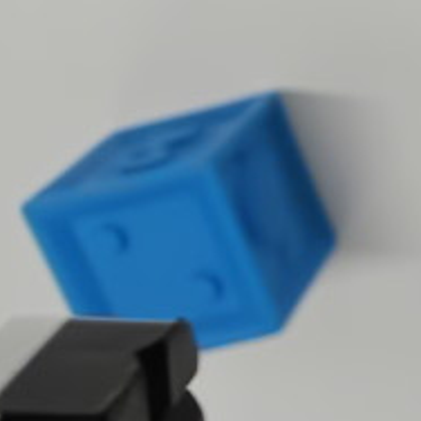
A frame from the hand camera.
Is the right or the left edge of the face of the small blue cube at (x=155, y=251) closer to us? The right edge
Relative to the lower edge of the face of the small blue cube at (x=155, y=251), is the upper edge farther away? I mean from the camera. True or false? False
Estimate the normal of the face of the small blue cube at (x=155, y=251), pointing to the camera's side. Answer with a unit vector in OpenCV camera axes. x=-0.32, y=0.43, z=-0.84
